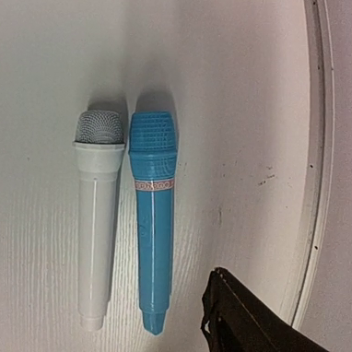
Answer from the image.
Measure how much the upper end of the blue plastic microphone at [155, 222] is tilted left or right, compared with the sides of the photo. 1° left
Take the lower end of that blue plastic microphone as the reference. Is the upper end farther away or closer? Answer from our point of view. closer
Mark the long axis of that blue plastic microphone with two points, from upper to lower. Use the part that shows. [151, 109] and [154, 334]
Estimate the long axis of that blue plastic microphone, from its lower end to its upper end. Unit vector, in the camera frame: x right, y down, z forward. (-0.03, -0.98, -0.21)
